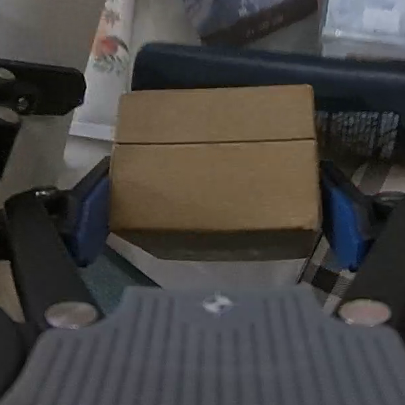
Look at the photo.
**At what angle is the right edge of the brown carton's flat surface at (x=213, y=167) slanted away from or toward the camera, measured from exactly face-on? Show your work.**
Normal (right, down, forward): x=-0.15, y=-0.26, z=-0.95
Result: 8 degrees toward

